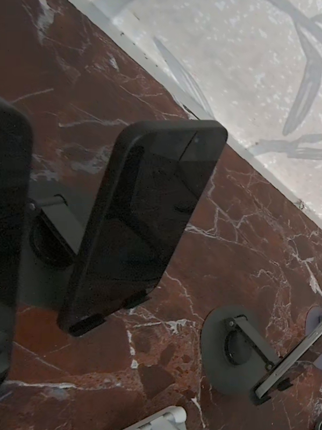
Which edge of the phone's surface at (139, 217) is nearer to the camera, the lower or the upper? Upper
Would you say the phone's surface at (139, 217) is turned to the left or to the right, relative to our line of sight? Right
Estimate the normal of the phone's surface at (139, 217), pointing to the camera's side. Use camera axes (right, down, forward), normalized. (0.62, 0.64, -0.45)
